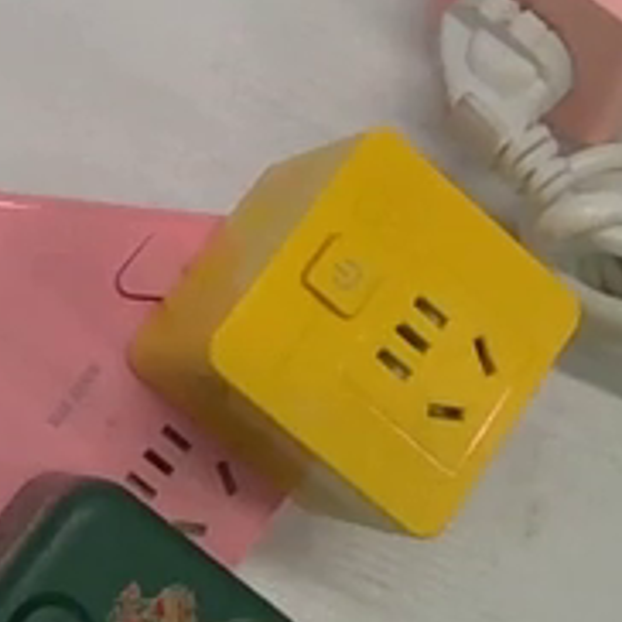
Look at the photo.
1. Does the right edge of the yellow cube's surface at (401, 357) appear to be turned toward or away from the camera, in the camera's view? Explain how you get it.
Normal (right, down, forward): x=0.36, y=-0.05, z=-0.93
Result: Away.
